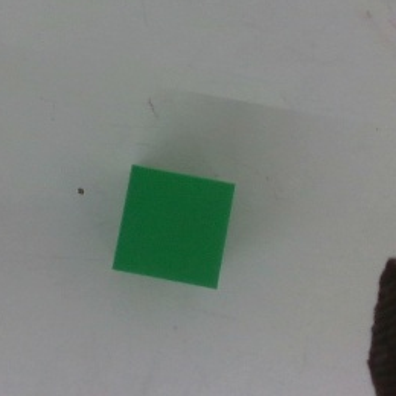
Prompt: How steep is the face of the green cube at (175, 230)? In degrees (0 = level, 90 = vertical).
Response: 1 deg

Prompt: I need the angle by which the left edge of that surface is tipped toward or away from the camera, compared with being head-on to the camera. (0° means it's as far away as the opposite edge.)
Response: Toward by 5 deg

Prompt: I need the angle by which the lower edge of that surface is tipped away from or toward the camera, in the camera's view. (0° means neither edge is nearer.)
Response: Away by 3 deg

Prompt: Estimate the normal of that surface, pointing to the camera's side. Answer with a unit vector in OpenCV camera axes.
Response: x=0.12, y=0.01, z=-0.99

